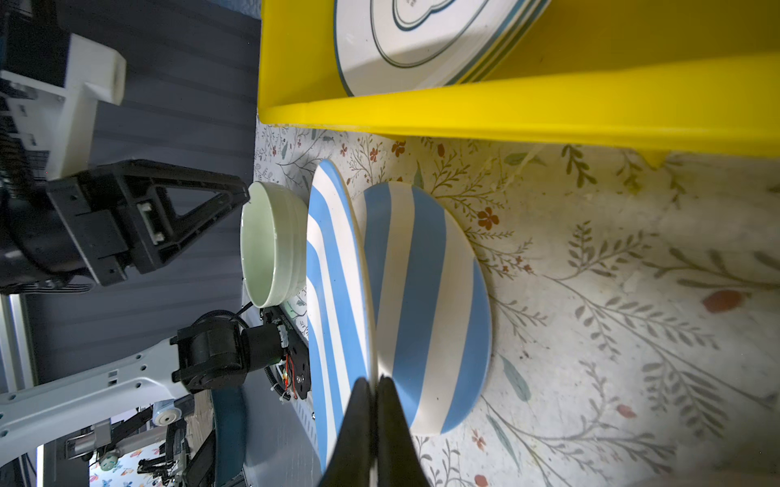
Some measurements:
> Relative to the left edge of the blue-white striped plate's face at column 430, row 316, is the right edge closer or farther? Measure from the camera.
closer
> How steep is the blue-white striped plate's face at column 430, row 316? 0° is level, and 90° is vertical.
0°
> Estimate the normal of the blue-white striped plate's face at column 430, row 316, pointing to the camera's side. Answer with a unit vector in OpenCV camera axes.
x=-0.75, y=0.04, z=-0.66
